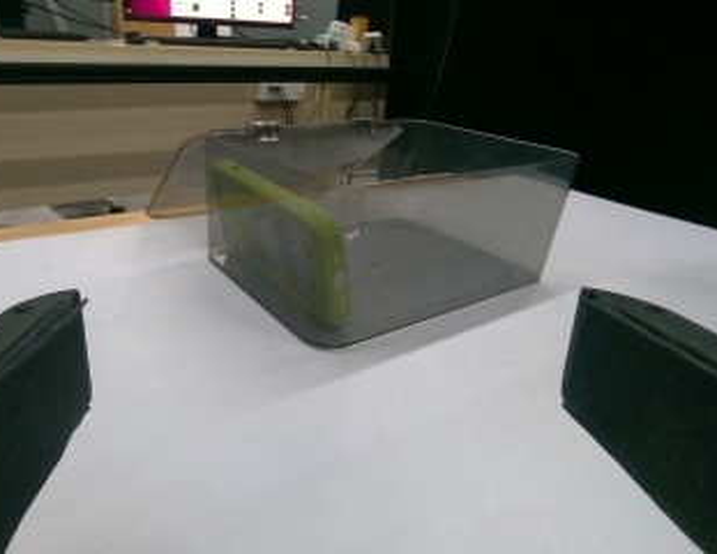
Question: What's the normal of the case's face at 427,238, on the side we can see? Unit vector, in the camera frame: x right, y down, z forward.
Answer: x=0.63, y=0.41, z=-0.66

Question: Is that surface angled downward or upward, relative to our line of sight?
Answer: Downward.

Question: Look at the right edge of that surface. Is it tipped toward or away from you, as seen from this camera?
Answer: Away from me.

